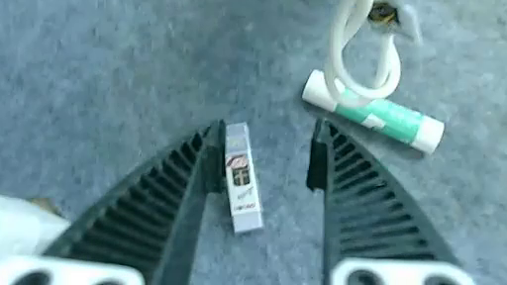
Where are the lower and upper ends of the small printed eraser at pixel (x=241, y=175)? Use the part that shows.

(x=248, y=231) and (x=234, y=124)

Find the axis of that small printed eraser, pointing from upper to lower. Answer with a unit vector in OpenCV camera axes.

(0.15, 0.95, -0.27)

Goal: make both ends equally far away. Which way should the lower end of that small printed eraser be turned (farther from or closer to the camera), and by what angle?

turn it farther from the camera by 12°

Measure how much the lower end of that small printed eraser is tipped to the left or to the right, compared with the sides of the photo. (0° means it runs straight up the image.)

to the right by 8°

